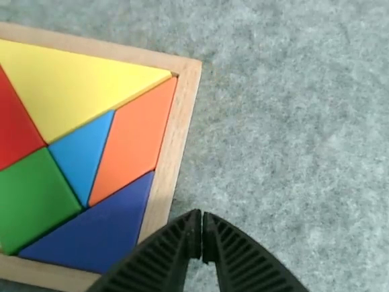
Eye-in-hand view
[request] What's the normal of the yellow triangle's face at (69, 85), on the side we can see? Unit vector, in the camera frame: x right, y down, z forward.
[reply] x=-0.01, y=-0.32, z=-0.95
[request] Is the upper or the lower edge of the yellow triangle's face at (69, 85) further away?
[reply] The upper edge
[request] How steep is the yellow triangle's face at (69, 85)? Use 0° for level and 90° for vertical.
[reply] 2°
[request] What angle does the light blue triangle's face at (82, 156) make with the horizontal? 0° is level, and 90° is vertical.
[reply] 2°
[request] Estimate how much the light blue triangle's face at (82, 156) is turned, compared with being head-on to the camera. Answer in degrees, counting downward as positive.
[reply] -17
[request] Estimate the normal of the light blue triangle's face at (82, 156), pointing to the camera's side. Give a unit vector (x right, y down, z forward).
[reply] x=-0.01, y=-0.31, z=-0.95
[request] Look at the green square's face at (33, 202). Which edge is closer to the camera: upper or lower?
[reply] The lower edge
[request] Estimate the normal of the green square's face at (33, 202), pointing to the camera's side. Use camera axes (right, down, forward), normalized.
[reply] x=-0.04, y=-0.30, z=-0.95
